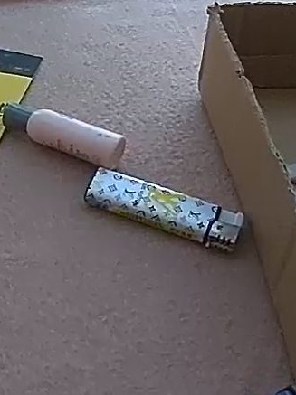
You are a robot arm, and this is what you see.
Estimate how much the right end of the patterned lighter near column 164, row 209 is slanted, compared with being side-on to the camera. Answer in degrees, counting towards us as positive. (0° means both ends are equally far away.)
5

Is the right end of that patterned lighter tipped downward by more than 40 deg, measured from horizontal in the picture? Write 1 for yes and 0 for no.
0

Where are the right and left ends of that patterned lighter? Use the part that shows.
column 239, row 235 and column 87, row 184

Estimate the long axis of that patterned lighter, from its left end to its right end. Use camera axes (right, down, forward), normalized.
x=0.94, y=0.31, z=-0.12

